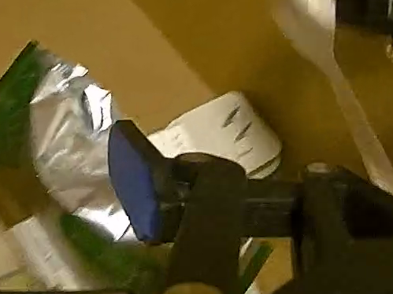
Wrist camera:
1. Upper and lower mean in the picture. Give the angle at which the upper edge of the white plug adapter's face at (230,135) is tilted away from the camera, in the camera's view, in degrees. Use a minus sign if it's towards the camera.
34
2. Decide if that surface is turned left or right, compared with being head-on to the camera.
right
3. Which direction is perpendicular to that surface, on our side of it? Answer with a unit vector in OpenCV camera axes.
[0.26, -0.51, -0.82]
